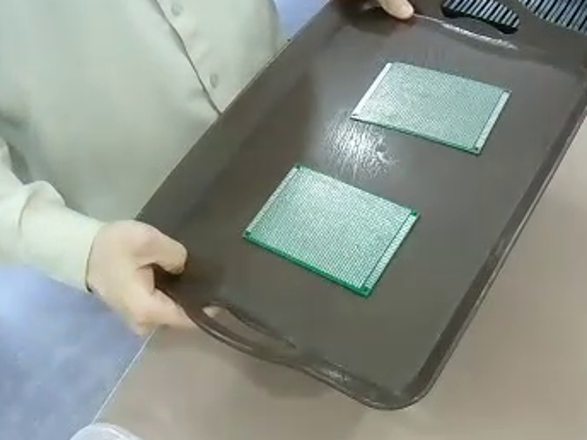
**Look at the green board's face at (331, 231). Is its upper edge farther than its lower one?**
Yes.

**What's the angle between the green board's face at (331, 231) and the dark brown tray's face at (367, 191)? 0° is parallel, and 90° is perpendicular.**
1°.

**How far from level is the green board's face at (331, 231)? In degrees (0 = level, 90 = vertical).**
4°.

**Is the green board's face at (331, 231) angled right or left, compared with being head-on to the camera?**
Left.

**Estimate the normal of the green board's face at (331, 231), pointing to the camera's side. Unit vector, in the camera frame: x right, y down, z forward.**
[-0.28, -0.56, -0.78]

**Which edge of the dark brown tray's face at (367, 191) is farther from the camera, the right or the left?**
The left edge.

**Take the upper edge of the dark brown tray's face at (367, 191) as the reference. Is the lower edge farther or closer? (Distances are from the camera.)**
Closer.

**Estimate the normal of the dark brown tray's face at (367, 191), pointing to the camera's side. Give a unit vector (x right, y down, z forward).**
[-0.29, -0.55, -0.78]

